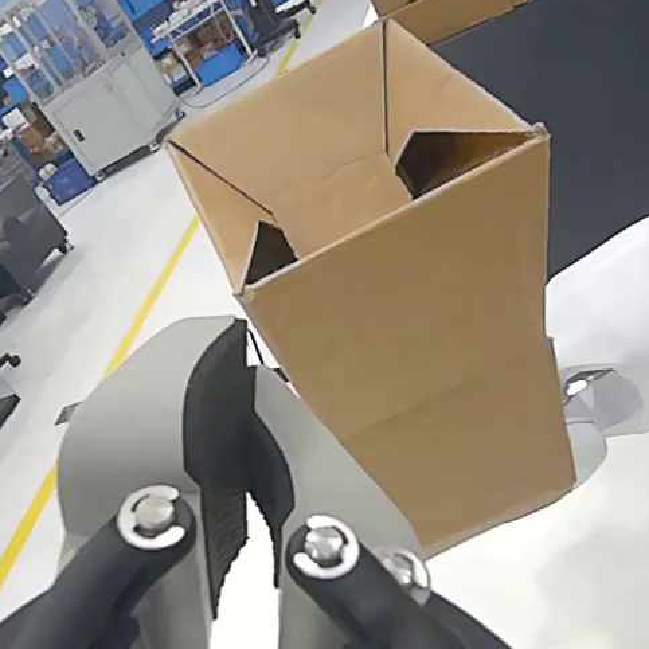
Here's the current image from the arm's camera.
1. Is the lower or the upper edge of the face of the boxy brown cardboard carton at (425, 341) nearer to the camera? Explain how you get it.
Normal (right, down, forward): (0.28, 0.59, -0.76)
Result: upper
